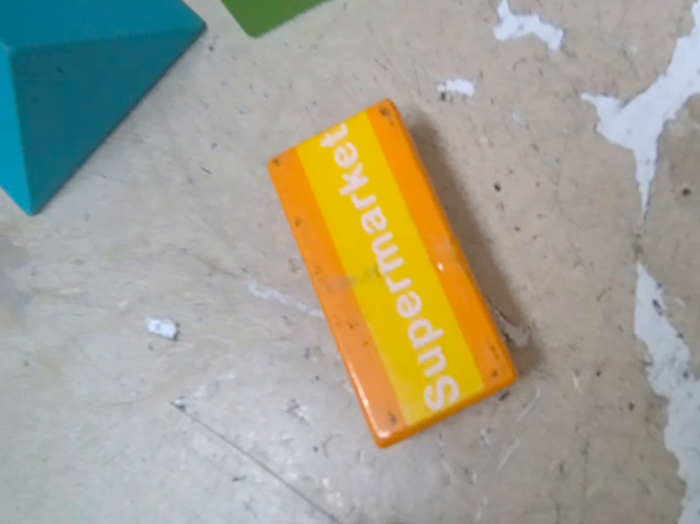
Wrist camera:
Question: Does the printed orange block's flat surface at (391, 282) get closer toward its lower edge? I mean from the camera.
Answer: yes

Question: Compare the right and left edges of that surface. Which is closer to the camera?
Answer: right

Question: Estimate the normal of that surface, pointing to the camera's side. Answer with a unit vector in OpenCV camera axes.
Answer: (-0.32, -0.23, -0.92)

